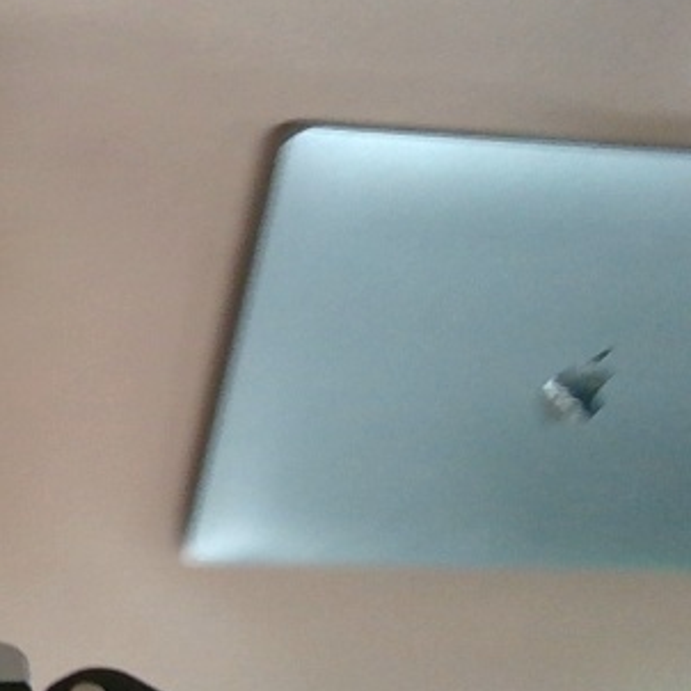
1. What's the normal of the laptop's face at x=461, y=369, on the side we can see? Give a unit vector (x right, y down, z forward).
x=0.40, y=0.51, z=-0.76
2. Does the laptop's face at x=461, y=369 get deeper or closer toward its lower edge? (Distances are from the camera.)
Deeper
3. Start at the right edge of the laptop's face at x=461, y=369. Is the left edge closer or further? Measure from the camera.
Closer
